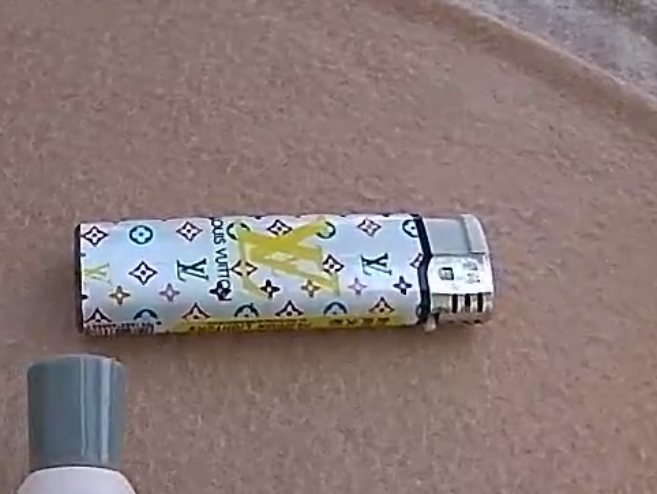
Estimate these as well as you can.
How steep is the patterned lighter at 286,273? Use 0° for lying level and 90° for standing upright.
0°
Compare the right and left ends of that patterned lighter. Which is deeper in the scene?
right
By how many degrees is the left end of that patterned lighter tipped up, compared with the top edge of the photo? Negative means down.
-2
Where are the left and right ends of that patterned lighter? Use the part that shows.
79,282 and 492,268
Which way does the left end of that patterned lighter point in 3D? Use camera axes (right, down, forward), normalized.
[-0.97, 0.03, -0.25]
